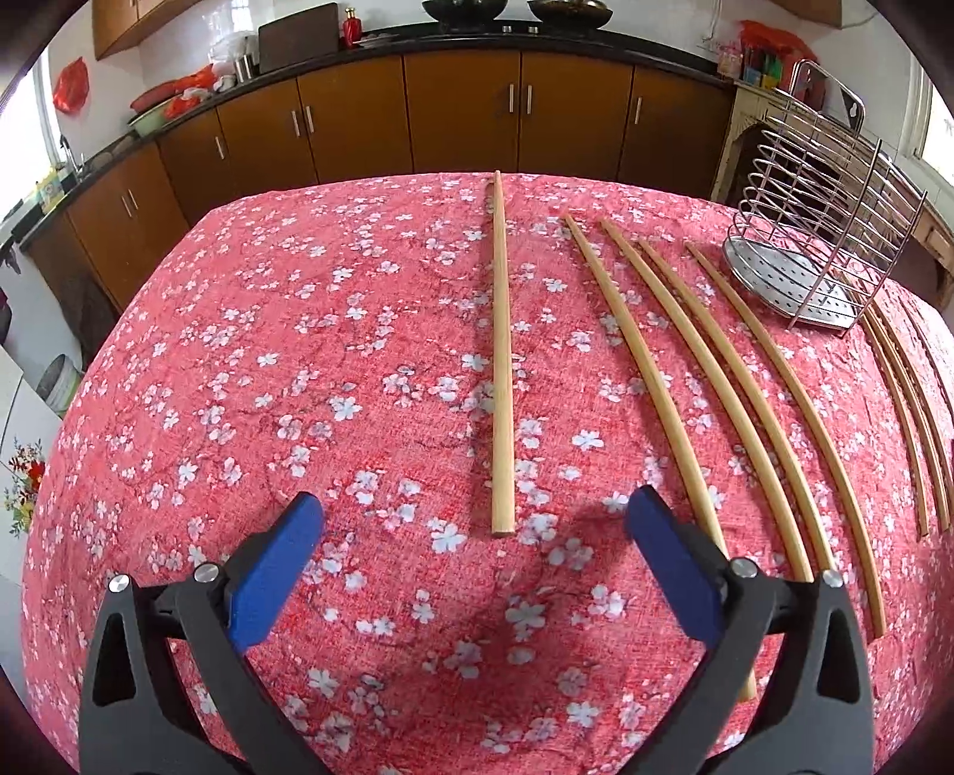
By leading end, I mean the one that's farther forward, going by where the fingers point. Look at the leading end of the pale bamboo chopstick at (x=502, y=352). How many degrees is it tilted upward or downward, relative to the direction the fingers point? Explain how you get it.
Ends: upper (x=498, y=170); lower (x=502, y=535)
Axis, lower to upper (right, down, forward): (0.03, -0.82, 0.58)
Fingers: (-0.01, -0.26, 0.96)
Result: 39 degrees up.

